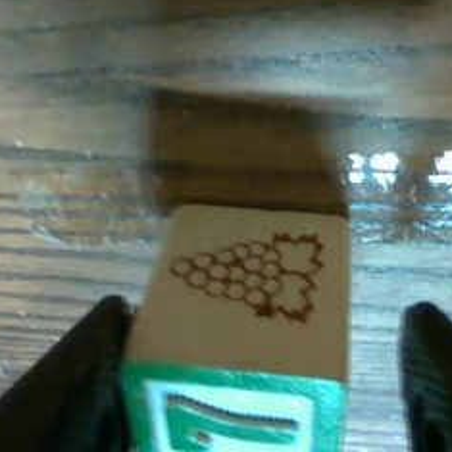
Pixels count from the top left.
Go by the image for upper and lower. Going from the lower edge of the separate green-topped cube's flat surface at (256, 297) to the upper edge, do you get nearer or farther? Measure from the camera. farther
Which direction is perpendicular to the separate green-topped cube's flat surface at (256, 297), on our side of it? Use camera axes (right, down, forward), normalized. [-0.05, -0.71, -0.70]
